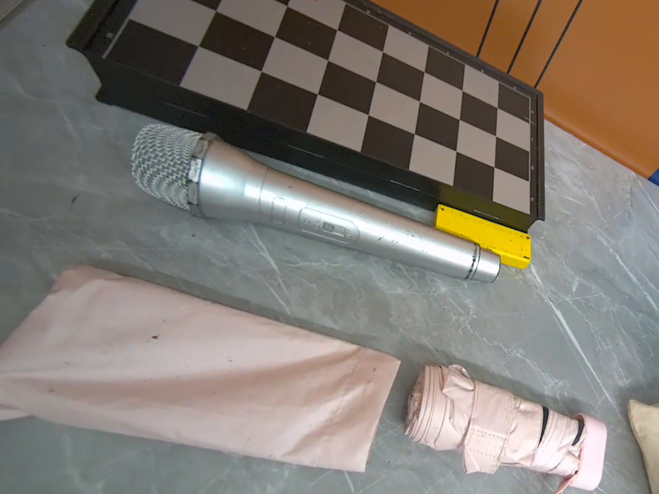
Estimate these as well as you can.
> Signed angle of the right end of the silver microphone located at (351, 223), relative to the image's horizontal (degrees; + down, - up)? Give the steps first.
Ends: right (499, 270); left (132, 154)
Result: 18
